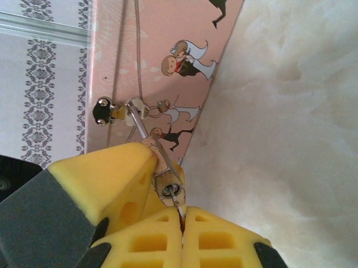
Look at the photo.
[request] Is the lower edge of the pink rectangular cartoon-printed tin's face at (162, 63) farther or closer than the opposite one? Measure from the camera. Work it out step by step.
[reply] Normal (right, down, forward): [0.32, 0.62, -0.72]
Result: farther
